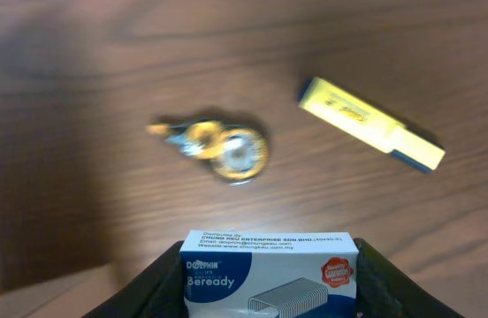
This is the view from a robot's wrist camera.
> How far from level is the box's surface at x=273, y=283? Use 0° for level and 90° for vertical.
10°
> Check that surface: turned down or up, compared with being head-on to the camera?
down
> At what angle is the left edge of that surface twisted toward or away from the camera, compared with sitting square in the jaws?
0°
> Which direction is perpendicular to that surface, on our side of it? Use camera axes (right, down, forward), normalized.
(-0.08, 0.19, -0.98)
